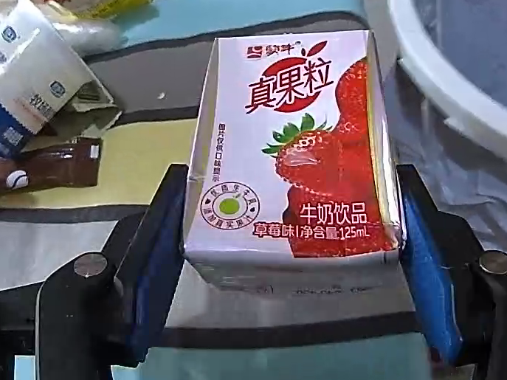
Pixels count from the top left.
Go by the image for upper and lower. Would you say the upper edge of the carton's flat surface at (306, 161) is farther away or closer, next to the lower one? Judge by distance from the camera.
Farther away
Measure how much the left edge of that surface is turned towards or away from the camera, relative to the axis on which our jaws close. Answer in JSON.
{"direction": "away", "degrees": 7}
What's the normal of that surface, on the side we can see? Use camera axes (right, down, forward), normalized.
x=-0.17, y=-0.41, z=-0.89
